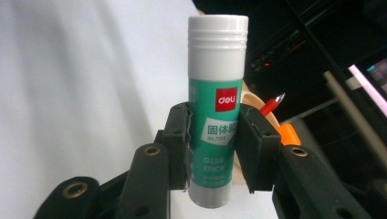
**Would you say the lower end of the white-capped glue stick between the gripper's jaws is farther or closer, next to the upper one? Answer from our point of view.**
farther

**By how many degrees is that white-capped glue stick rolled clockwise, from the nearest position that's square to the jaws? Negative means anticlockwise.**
0

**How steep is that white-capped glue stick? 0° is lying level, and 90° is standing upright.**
41°

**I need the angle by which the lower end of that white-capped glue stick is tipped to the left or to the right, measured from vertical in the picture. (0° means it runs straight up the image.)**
left by 3°

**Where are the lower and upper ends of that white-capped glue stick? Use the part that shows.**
x=210, y=208 and x=219, y=15

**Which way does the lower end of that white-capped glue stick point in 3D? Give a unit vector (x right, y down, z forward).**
[-0.01, 0.94, 0.34]

